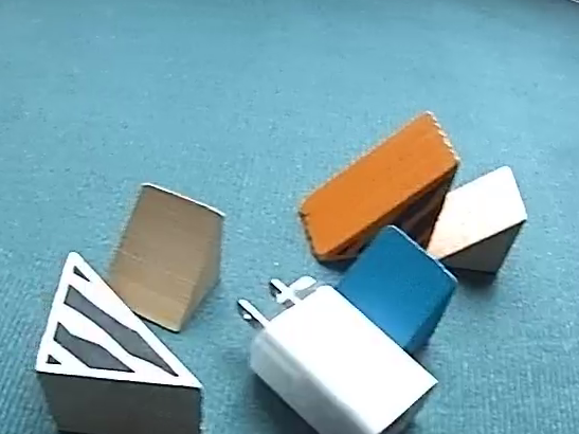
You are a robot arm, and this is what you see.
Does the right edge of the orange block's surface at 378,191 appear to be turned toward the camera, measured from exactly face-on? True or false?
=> True
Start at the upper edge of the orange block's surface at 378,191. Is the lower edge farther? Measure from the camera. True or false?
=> False
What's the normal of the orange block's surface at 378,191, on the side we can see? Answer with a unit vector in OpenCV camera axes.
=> [-0.61, -0.47, -0.64]
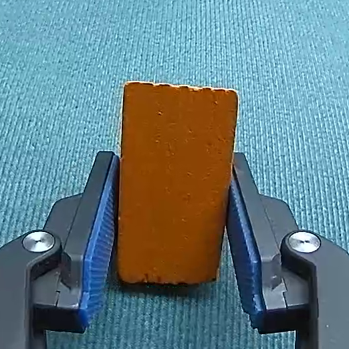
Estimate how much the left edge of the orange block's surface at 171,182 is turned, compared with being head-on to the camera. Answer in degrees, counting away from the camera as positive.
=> -2
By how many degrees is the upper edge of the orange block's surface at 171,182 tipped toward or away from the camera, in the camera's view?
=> 20 degrees toward
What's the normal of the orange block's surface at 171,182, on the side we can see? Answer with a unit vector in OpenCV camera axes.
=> [0.05, 0.32, -0.95]
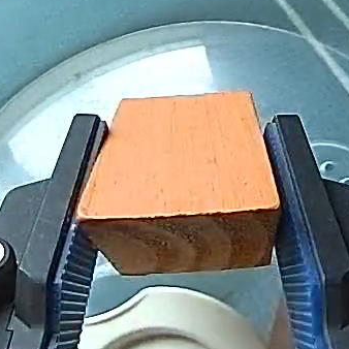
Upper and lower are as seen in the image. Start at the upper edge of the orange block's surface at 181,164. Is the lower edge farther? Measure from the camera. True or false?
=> False
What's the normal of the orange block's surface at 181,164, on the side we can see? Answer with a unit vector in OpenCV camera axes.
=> [-0.08, -0.79, -0.60]
